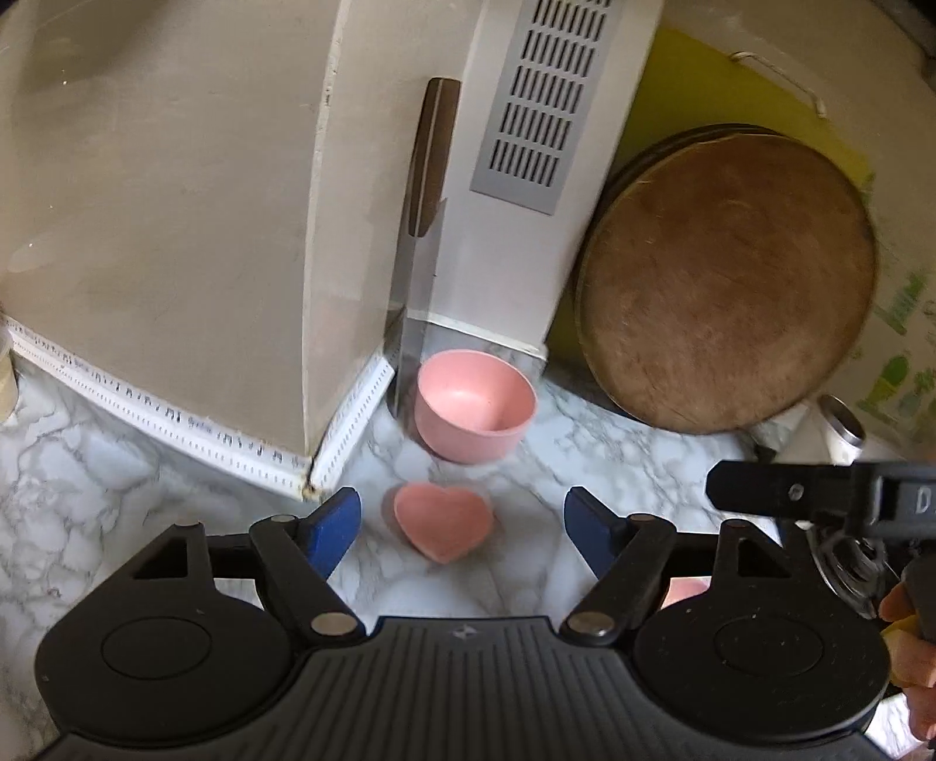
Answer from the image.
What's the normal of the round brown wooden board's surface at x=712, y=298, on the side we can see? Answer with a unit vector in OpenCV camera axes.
[-0.09, 0.65, -0.75]

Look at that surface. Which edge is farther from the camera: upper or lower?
lower

